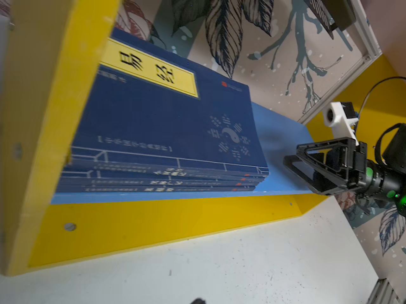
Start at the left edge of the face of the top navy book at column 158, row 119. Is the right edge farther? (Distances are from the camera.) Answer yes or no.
Yes
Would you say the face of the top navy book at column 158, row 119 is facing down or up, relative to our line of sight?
Up
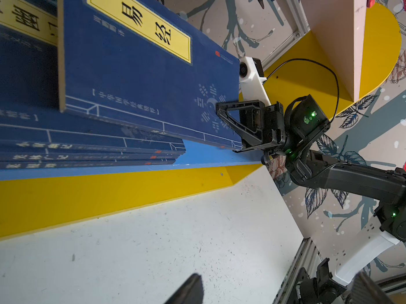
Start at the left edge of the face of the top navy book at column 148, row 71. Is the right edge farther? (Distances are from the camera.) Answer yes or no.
Yes
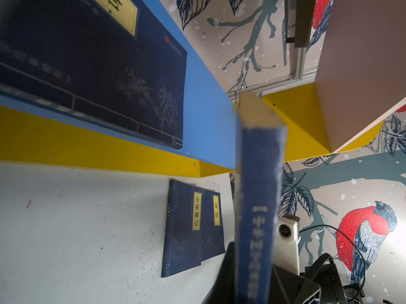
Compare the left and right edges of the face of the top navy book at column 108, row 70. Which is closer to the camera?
Left
